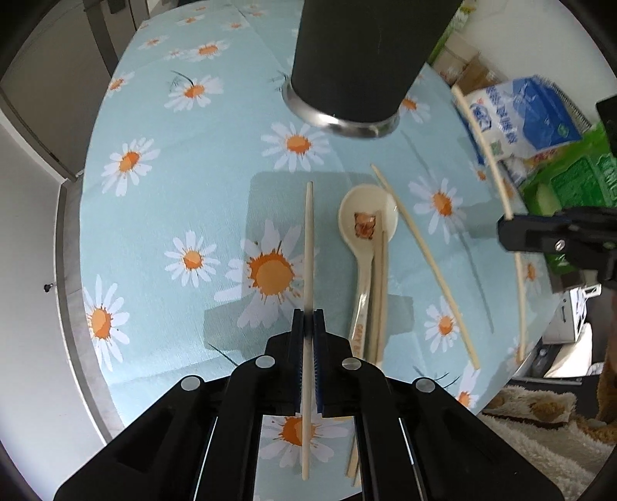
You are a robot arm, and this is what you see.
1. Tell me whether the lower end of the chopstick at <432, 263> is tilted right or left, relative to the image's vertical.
right
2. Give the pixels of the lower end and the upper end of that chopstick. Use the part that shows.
<477, 369> and <371, 164>
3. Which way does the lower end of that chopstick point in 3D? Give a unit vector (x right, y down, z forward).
x=0.47, y=0.87, z=-0.18
